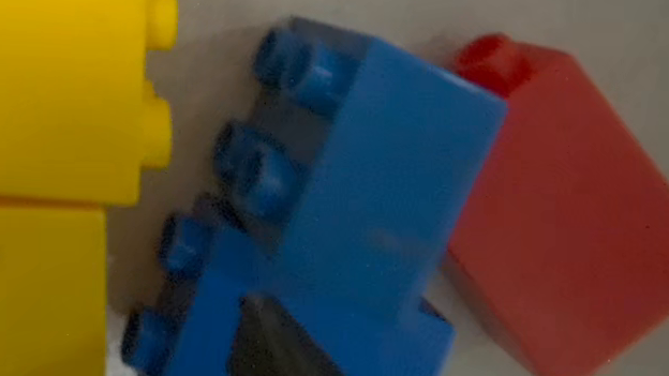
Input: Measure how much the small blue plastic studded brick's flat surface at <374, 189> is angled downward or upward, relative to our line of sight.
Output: 18 deg down.
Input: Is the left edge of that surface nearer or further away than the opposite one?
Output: Nearer.
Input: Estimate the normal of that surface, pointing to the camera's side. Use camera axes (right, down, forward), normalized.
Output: [0.31, 0.29, -0.91]
